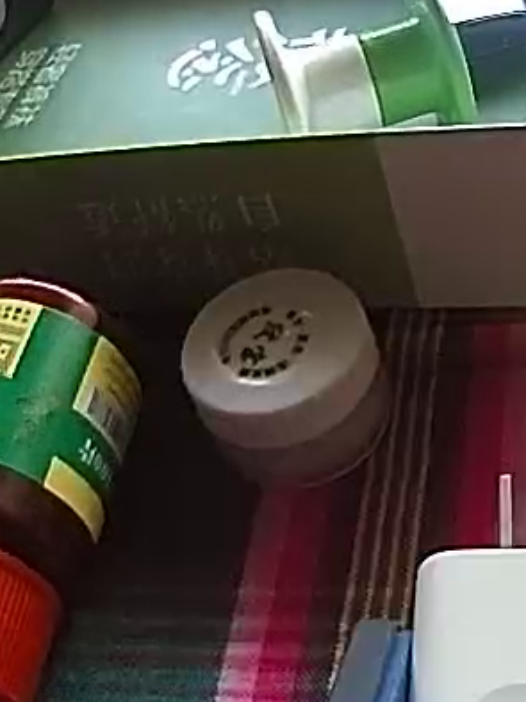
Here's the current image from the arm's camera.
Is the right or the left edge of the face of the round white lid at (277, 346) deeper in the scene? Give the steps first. Normal (right, down, forward): [-0.28, -0.63, -0.73]
Result: Left.
